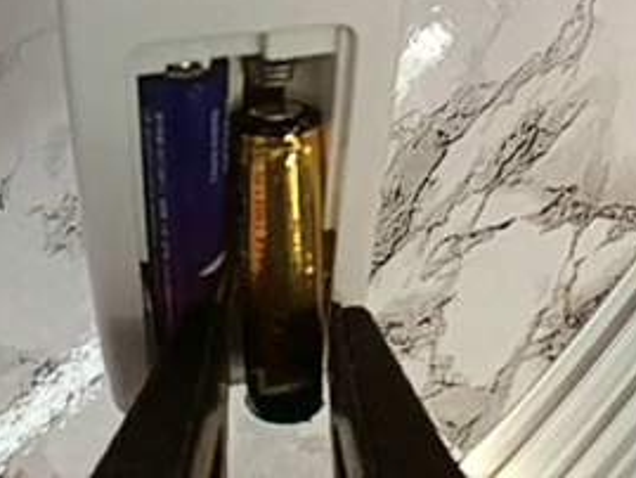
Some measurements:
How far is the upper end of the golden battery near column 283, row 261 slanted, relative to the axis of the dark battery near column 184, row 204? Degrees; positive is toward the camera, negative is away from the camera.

-7

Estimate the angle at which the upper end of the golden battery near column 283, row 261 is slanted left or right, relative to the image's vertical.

left by 1 degree

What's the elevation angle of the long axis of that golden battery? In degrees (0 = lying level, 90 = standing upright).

16 degrees

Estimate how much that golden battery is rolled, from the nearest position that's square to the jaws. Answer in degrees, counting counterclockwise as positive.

0

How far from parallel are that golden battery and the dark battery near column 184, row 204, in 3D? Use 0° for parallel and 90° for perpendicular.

9 degrees

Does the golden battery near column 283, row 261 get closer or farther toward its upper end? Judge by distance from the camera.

closer

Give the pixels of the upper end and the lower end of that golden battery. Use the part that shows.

column 279, row 100 and column 286, row 422

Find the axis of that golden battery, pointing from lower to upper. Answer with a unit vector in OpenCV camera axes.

[0.00, -0.83, -0.55]

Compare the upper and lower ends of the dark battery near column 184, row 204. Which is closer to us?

upper

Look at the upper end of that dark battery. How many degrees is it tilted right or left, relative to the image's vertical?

right by 1 degree

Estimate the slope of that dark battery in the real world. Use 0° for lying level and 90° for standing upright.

25 degrees

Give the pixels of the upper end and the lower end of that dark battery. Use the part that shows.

column 187, row 61 and column 183, row 347

